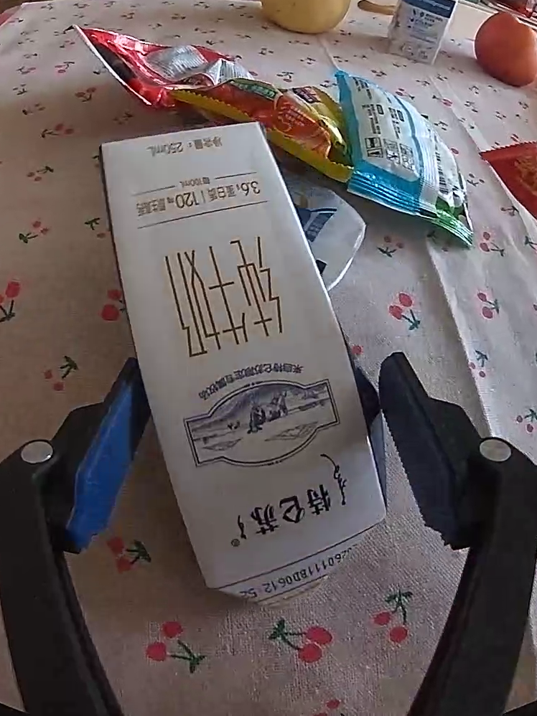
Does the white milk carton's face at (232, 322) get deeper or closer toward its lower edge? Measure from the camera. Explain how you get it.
Normal (right, down, forward): x=0.15, y=-0.20, z=-0.97
Result: Closer
